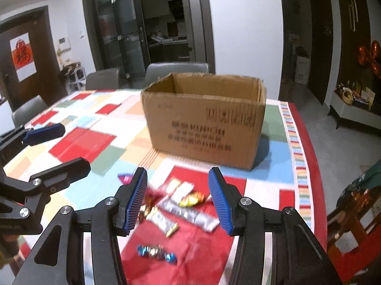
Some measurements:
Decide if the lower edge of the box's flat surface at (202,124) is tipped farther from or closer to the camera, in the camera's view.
Farther

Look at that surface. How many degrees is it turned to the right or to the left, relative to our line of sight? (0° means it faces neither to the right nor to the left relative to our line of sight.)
Left by 22°

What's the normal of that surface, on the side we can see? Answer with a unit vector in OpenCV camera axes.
(-0.37, 0.62, -0.69)

